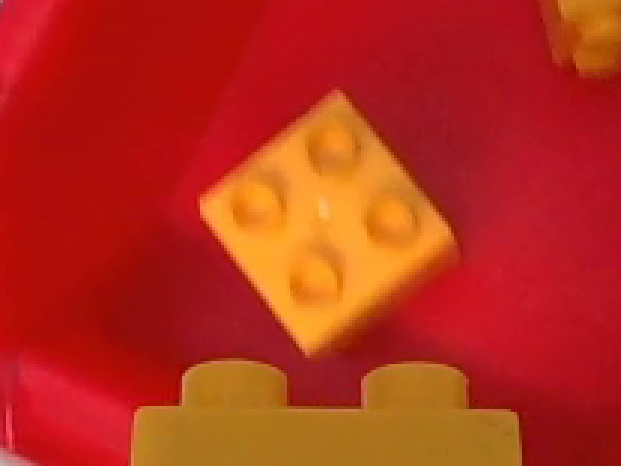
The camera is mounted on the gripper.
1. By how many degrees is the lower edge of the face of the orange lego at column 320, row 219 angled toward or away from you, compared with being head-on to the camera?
Toward by 4 degrees.
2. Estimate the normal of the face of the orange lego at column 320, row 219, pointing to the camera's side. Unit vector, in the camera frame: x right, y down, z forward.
(-0.12, -0.06, -0.99)
